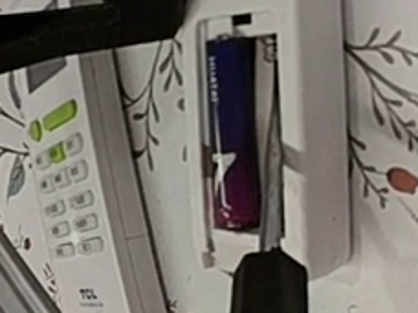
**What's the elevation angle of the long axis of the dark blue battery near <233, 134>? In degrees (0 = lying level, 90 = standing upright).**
1 degree.

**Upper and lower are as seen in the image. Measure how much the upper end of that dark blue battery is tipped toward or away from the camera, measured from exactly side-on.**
Toward the camera by 5 degrees.

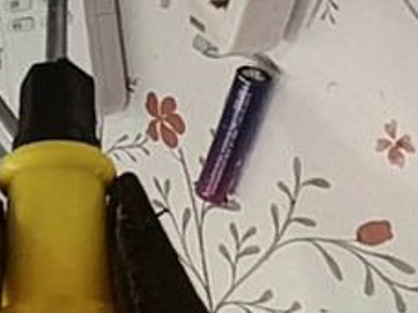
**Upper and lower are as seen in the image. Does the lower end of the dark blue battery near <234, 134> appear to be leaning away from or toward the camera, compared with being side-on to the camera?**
Away from the camera.

